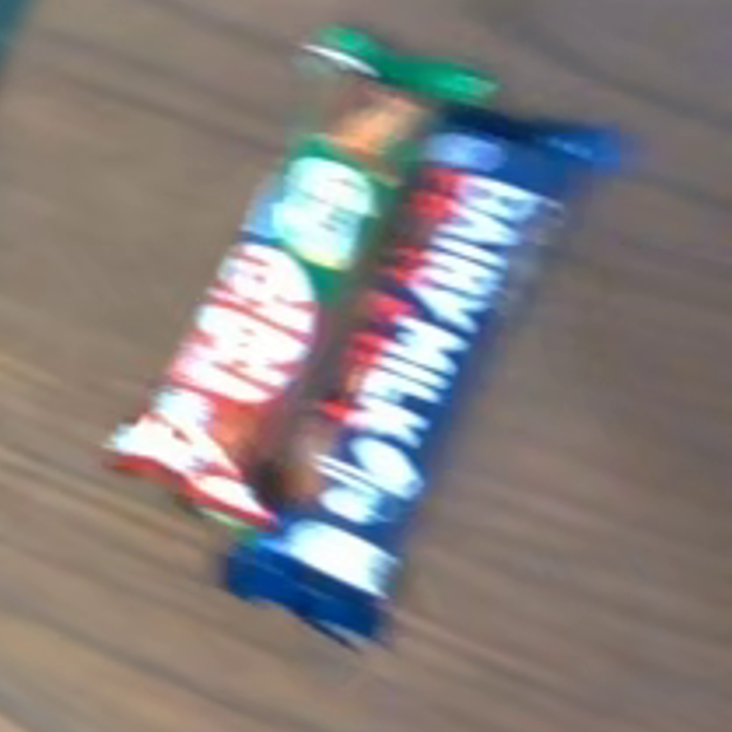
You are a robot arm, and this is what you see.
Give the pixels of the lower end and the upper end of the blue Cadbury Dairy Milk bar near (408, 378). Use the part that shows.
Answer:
(300, 623) and (525, 113)
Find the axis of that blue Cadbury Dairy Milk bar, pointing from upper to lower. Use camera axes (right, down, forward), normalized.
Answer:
(-0.34, 0.89, -0.30)
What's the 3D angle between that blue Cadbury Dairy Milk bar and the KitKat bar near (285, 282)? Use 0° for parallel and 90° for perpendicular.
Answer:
3 degrees.
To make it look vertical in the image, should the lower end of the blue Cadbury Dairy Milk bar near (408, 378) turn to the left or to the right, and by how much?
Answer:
Turn it right by 24 degrees.
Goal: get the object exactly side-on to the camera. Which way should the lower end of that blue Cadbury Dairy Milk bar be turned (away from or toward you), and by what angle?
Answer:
Turn it away from me by 18 degrees.
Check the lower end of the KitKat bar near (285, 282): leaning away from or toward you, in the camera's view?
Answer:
Toward.
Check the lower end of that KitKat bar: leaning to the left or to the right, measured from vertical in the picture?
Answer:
Left.
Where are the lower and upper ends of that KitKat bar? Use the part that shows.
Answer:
(174, 498) and (407, 45)
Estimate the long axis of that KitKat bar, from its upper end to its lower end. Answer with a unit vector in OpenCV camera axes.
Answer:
(-0.38, 0.88, -0.28)
